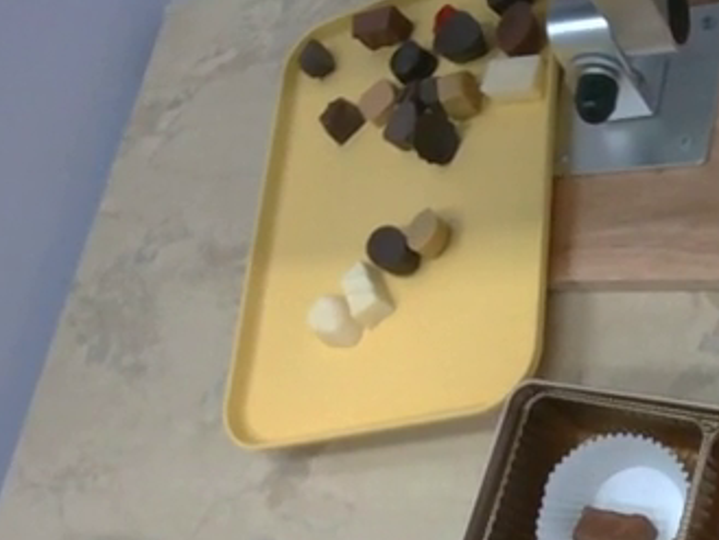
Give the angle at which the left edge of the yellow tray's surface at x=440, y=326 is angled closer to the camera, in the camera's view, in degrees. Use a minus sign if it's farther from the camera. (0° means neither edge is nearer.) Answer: -40
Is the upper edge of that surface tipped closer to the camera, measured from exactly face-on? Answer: no
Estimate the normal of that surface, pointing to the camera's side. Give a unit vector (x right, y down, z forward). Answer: (-0.65, -0.41, -0.64)
